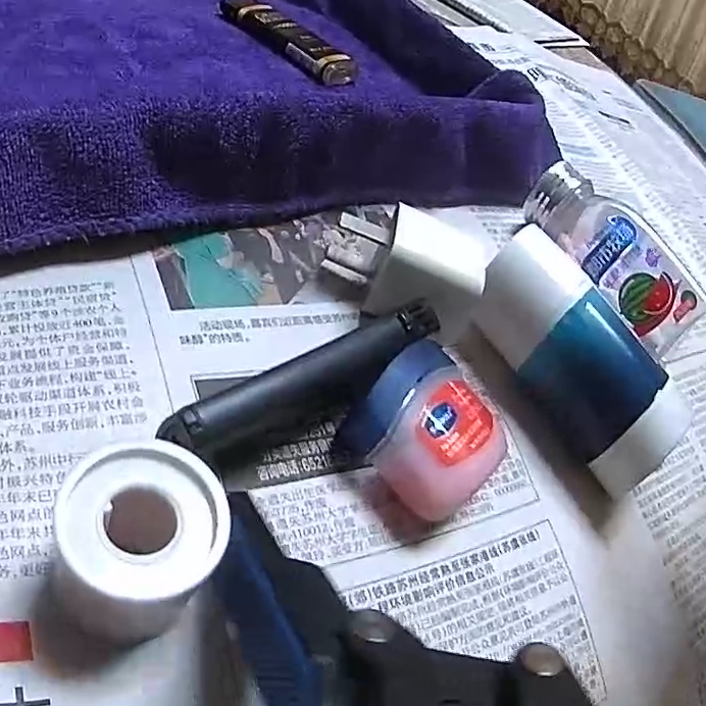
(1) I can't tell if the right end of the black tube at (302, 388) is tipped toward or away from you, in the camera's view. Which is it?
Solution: away from me
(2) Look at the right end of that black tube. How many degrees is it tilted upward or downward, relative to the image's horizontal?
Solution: 28° upward
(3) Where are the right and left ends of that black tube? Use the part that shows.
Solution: (435, 313) and (166, 457)
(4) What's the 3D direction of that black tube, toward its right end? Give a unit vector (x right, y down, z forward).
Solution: [0.72, -0.38, 0.59]
